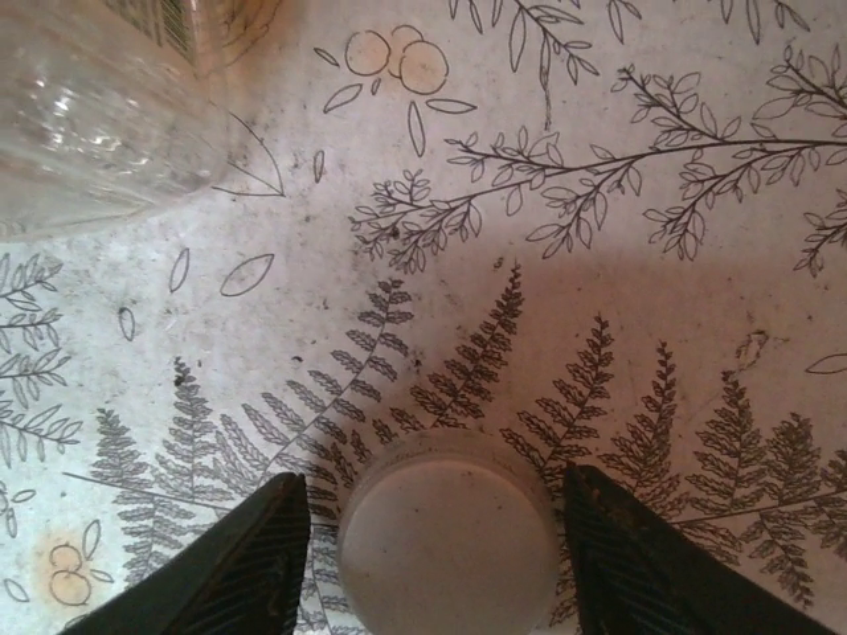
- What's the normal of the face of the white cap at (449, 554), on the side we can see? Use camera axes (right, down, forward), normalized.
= [-0.08, 0.07, -0.99]
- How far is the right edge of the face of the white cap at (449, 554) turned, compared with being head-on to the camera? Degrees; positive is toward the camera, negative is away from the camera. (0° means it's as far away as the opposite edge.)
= 2
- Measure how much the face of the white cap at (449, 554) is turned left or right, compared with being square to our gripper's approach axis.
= left by 4 degrees
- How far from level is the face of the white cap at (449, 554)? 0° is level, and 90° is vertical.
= 1 degree
